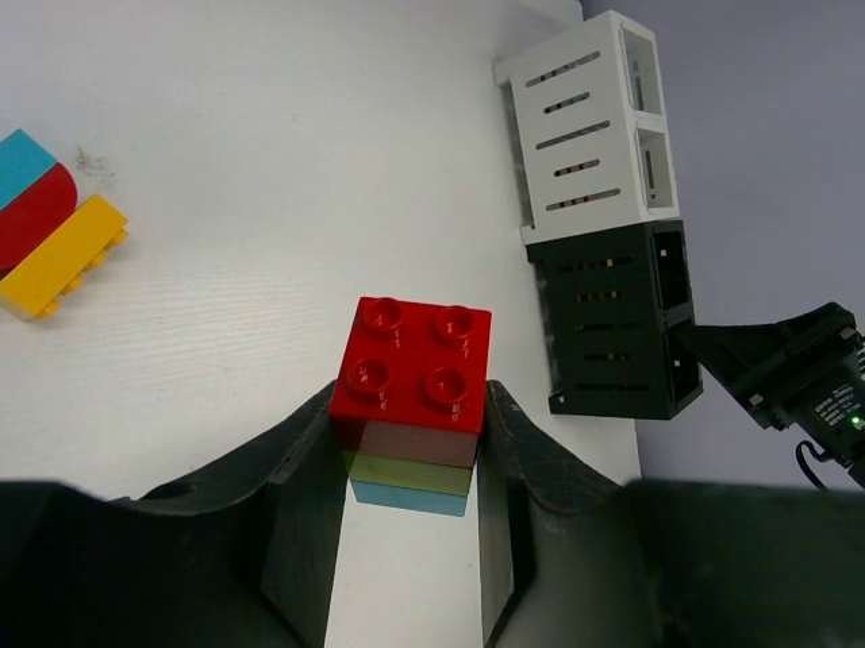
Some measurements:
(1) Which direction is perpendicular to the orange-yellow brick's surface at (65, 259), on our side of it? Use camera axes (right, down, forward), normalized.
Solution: [0.71, -0.07, -0.70]
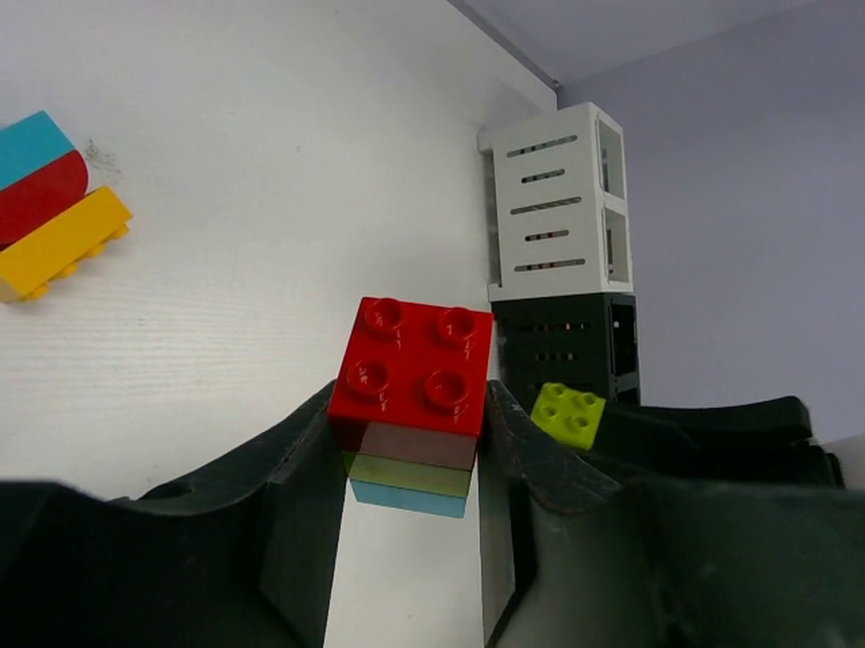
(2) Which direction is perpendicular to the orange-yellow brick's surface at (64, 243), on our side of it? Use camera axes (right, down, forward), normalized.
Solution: [0.80, -0.06, -0.60]
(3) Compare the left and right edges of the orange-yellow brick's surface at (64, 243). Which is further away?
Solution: Right
